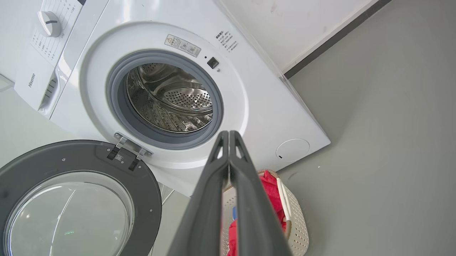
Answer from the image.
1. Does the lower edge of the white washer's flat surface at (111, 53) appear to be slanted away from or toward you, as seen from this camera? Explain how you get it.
Normal (right, down, forward): (-0.04, 0.64, -0.76)
Result: Away.
